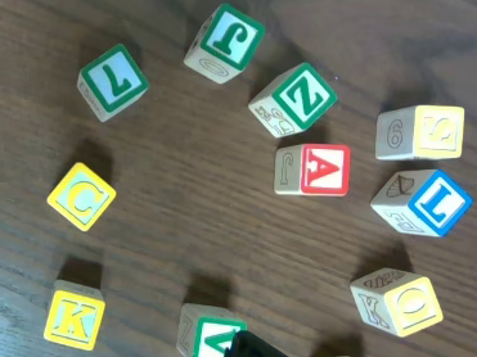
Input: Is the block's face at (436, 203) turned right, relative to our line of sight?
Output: yes
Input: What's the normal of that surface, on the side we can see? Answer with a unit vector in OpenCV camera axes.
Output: x=0.40, y=-0.04, z=-0.92
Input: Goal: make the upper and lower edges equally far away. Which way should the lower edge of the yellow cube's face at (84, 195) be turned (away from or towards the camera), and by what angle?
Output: turn it towards the camera by 2°
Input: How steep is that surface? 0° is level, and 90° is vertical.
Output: 3°
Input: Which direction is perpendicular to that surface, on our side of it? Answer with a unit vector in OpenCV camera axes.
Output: x=0.40, y=0.00, z=-0.92
